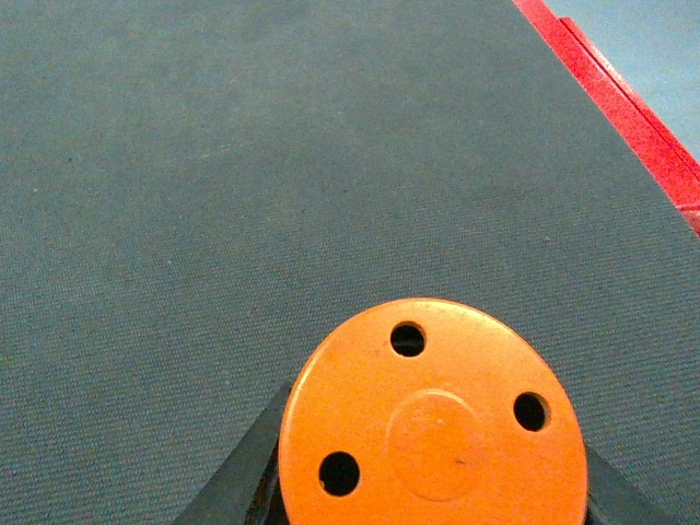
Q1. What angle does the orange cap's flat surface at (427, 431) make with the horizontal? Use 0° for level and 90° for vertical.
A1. 13 deg

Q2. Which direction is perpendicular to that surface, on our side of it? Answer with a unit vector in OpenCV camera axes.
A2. (0.00, -0.39, -0.92)

